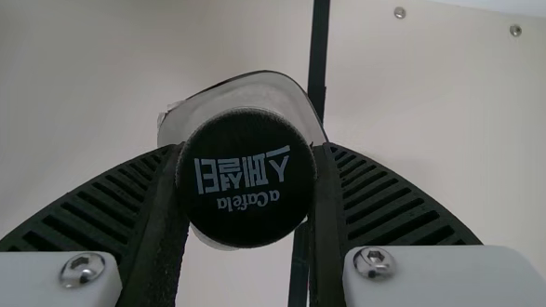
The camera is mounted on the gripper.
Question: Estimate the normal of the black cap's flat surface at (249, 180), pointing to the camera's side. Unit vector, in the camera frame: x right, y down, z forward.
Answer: (0.05, 0.18, -0.98)

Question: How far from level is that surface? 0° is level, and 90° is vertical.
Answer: 15 deg

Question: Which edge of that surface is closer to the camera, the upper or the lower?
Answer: The upper edge

